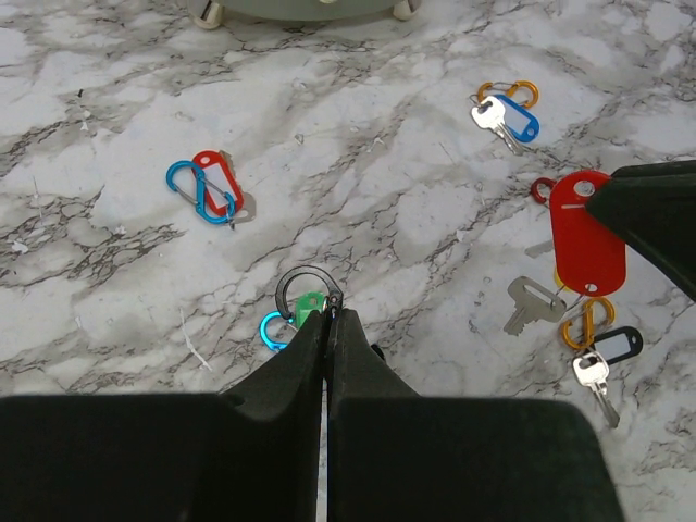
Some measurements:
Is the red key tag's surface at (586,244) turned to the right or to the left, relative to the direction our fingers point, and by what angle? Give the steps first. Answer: Normal (right, down, forward): [-0.52, 0.53, -0.66]
Fingers: [0.00, -0.76, 0.65]
Result: Left by 32 degrees.
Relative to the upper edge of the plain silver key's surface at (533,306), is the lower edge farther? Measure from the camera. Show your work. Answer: Normal (right, down, forward): [0.16, -0.25, -0.95]
Result: No.
